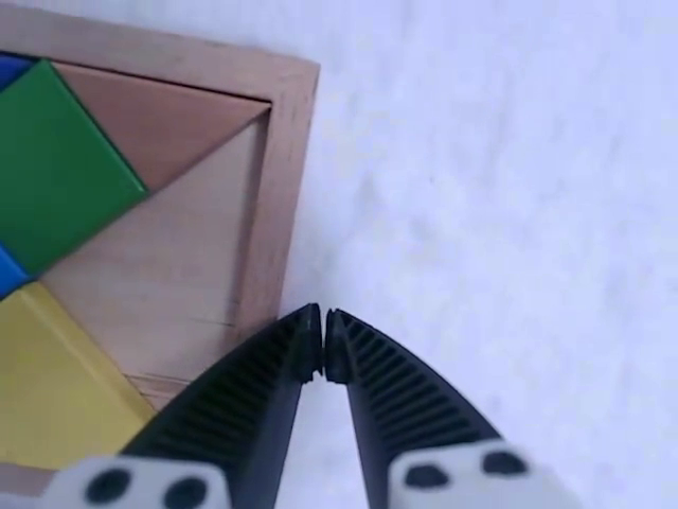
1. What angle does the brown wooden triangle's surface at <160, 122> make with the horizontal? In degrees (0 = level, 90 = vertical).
2°
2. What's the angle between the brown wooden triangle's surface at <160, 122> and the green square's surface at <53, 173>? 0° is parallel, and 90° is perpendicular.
2°
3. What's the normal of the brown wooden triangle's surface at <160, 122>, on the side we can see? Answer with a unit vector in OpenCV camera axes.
x=0.04, y=0.22, z=-0.98
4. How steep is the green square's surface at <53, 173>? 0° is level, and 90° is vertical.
3°
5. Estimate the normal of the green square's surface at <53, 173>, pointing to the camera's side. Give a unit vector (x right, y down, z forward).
x=0.06, y=0.20, z=-0.98
